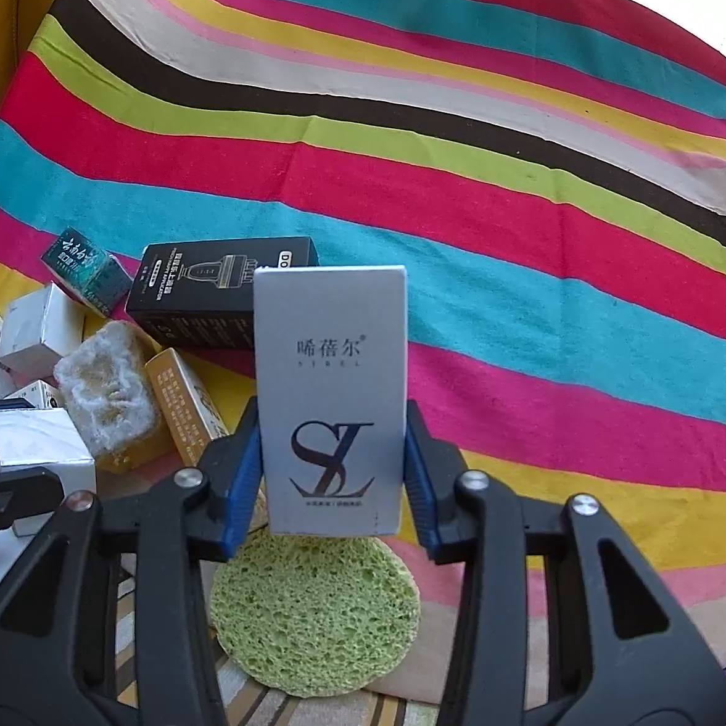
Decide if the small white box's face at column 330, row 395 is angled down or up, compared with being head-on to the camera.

Down.

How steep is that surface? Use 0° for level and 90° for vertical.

36 degrees.

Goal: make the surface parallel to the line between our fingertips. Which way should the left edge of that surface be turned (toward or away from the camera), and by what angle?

Turn it toward the camera by 2 degrees.

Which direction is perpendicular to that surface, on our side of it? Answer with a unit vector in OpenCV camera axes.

x=0.05, y=0.22, z=-0.97

